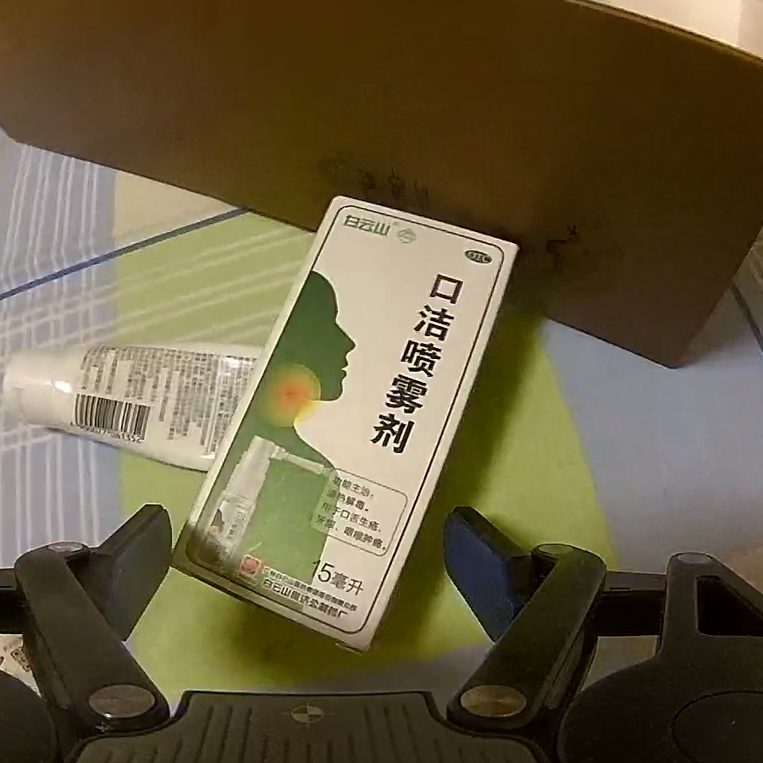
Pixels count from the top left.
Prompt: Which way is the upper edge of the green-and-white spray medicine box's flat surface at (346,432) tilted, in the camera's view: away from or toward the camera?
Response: Away from the camera

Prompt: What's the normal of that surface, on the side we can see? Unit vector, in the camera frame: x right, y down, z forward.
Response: (-0.04, -0.31, -0.95)

